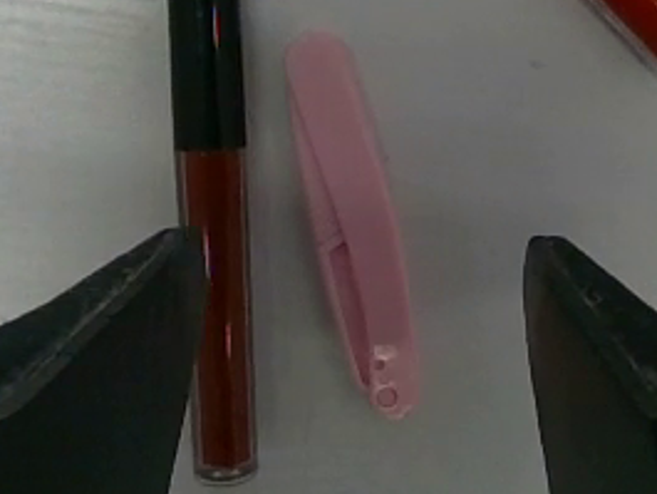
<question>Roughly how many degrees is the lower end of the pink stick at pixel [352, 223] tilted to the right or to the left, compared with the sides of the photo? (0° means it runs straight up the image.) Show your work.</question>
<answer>Ends: lower [397, 419]; upper [309, 33]
Result: To the right by 13°</answer>
